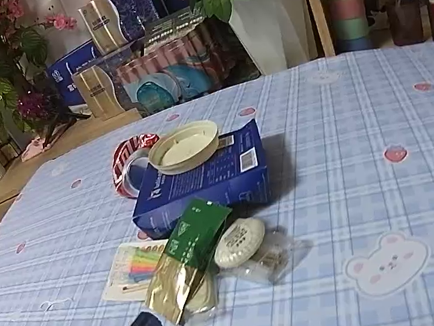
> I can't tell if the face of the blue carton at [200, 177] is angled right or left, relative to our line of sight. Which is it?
Left.
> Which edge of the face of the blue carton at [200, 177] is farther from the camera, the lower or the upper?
Upper.
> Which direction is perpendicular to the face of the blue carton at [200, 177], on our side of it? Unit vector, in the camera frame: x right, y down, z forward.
(-0.38, -0.81, -0.45)
